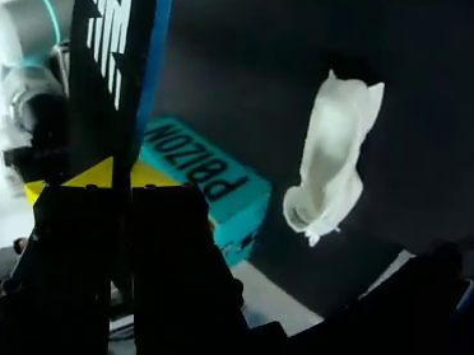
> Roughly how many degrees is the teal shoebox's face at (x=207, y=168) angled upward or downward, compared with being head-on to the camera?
Up by 49 degrees.
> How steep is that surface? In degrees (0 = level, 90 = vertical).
89 degrees.
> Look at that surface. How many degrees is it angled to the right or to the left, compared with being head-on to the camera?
Right by 4 degrees.
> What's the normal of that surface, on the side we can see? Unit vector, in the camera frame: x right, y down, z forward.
(0.11, -0.73, -0.68)
